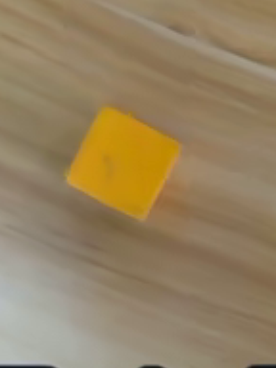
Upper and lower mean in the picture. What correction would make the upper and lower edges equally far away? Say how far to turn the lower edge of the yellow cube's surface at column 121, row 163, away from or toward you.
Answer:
Turn it away from me by 2 degrees
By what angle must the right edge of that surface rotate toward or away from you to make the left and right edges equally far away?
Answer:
Turn it toward me by 2 degrees
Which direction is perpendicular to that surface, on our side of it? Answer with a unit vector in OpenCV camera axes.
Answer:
[0.06, -0.01, -1.00]
